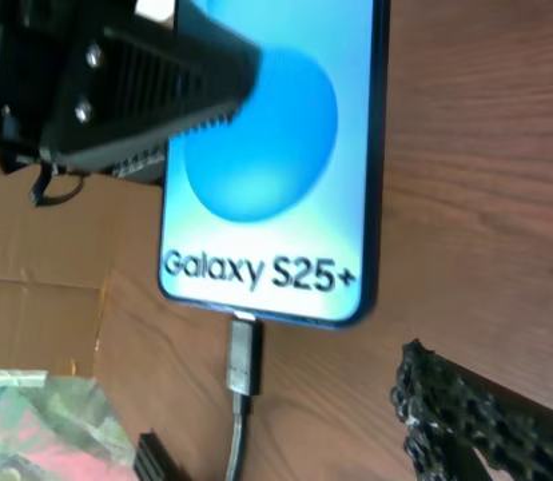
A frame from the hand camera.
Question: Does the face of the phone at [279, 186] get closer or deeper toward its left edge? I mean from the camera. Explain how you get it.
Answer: Normal (right, down, forward): (-0.53, -0.07, -0.85)
Result: deeper

